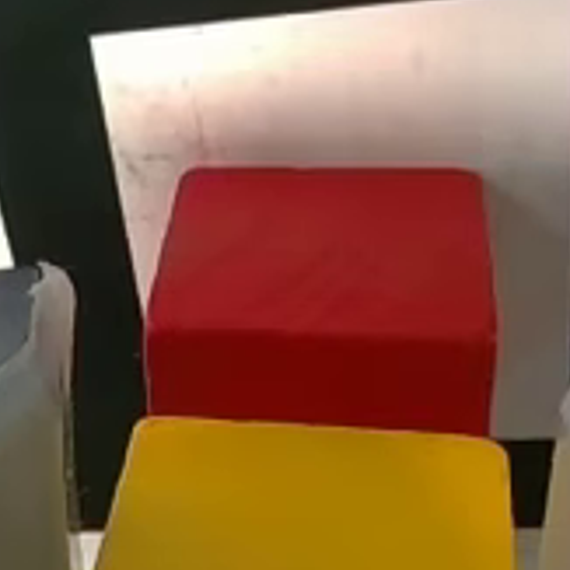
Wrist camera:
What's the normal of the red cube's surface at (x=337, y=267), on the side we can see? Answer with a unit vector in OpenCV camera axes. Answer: x=-0.03, y=-0.82, z=-0.57
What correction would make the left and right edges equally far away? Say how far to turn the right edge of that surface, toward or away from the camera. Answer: 0°
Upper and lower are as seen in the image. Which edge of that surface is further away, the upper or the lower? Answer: the upper edge
